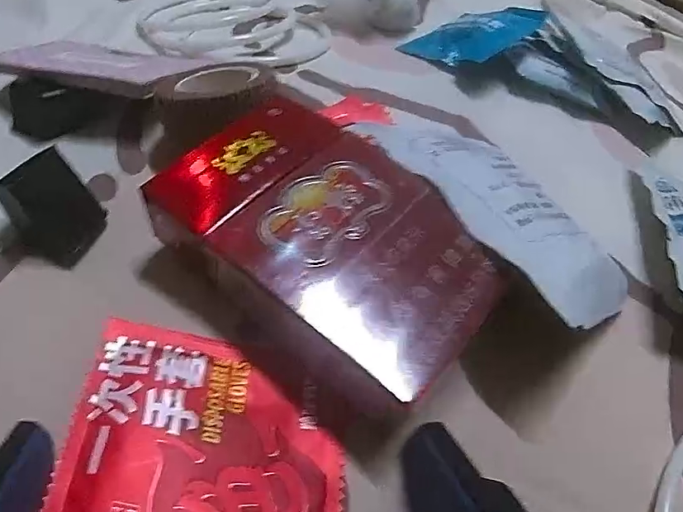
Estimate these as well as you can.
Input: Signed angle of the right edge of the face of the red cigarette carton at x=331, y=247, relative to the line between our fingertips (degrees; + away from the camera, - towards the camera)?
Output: -6
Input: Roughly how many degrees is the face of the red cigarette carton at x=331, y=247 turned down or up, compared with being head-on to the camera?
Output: Up by 37 degrees.
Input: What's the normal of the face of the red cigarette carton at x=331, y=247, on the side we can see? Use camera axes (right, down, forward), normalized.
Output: x=0.07, y=-0.59, z=-0.81
